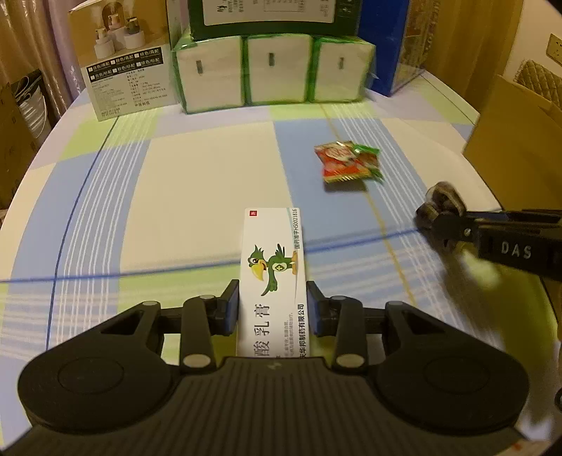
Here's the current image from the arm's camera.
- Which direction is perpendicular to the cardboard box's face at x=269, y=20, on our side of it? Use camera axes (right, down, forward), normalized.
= x=0.22, y=0.79, z=-0.57
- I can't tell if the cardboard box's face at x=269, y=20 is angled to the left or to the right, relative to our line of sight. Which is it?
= Right
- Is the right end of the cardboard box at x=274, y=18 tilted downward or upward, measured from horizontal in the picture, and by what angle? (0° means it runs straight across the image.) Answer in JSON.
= {"direction": "up", "degrees": 1}
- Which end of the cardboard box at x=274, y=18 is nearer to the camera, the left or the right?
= Left
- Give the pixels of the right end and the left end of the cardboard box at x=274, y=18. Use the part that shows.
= x=359, y=24 and x=189, y=26
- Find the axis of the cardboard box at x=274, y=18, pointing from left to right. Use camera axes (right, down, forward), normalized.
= x=0.97, y=-0.16, z=0.16
